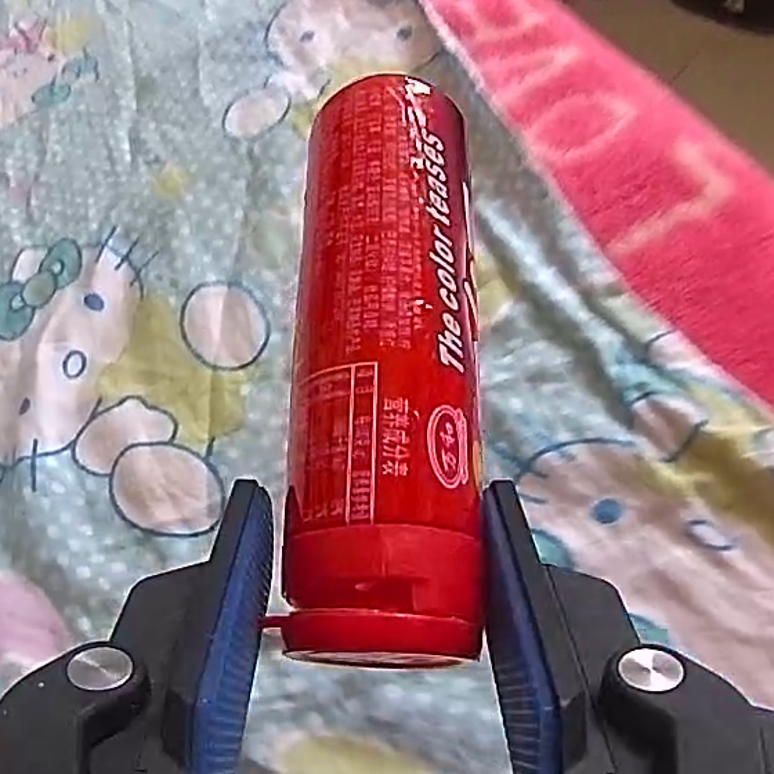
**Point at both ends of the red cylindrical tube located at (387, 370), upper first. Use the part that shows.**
(385, 72) and (388, 668)

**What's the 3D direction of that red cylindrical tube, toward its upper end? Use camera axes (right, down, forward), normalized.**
(-0.01, -0.93, 0.37)

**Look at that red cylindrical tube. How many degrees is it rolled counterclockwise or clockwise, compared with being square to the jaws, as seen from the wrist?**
0°

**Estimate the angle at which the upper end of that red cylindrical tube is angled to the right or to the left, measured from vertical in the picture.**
0°

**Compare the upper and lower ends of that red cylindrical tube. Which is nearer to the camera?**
Lower

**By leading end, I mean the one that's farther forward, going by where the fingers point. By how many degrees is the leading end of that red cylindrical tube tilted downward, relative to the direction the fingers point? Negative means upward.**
-47

